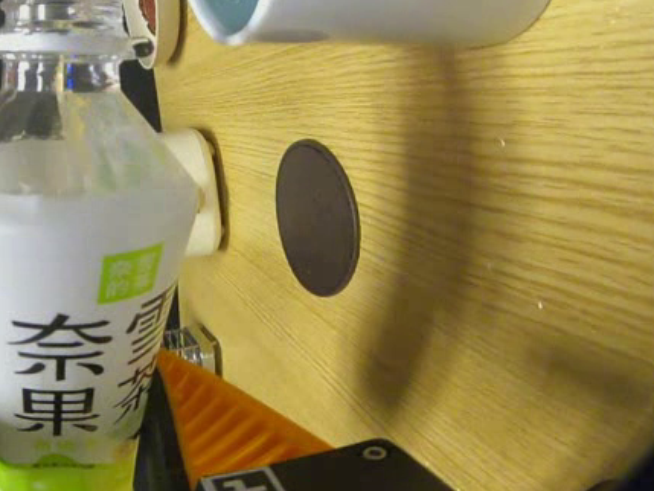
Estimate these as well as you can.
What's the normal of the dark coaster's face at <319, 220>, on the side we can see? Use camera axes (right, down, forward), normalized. x=-0.86, y=0.17, z=-0.48
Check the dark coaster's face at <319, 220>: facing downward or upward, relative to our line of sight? Down.
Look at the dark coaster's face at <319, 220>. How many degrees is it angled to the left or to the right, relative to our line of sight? Left by 61 degrees.
